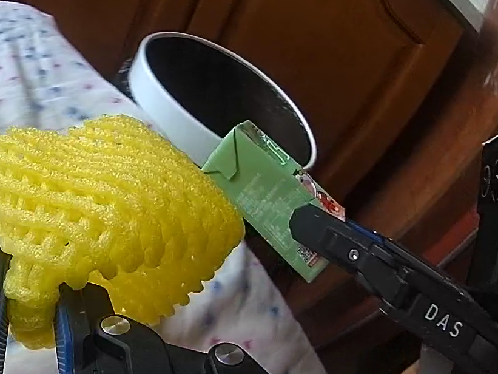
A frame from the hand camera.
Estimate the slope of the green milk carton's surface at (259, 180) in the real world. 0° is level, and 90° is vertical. 66 degrees
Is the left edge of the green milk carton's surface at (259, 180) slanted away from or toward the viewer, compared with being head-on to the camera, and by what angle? 2 degrees away from the viewer
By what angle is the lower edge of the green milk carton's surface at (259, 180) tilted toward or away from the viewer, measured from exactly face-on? 11 degrees away from the viewer
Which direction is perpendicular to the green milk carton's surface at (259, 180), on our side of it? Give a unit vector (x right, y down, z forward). (-0.06, 0.20, -0.98)
